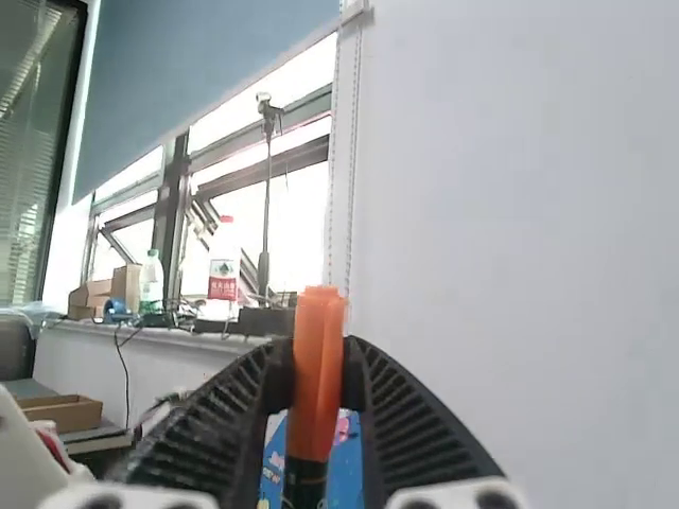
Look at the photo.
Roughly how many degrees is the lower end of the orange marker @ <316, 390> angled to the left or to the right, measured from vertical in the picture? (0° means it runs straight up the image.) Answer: To the left by 5°
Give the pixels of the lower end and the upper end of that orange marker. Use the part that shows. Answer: <304, 508> and <326, 286>
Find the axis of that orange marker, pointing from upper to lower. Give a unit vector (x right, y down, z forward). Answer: [-0.09, 1.00, 0.01]
